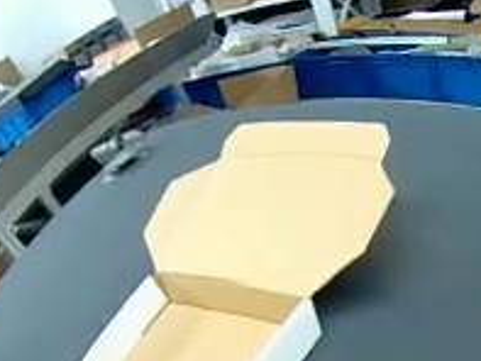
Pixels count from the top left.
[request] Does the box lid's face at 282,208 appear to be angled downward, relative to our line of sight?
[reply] No.
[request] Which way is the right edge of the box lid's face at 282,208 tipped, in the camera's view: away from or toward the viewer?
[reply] Toward.
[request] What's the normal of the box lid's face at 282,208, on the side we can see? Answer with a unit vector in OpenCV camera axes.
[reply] x=-0.56, y=-0.57, z=-0.61
